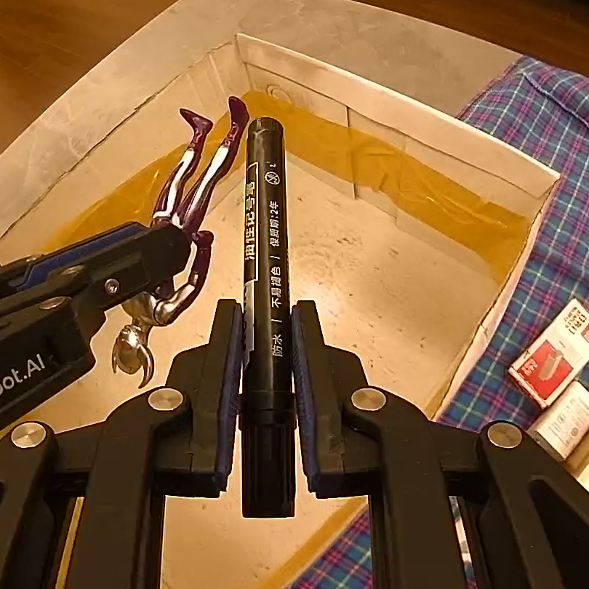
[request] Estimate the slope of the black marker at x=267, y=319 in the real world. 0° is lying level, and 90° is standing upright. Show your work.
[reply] Ends: lower x=270, y=518; upper x=264, y=117
Axis, upper to lower (right, down, forward): [0.05, 0.91, -0.41]
Up: [-0.14, -0.38, -0.91]
Result: 1 deg.
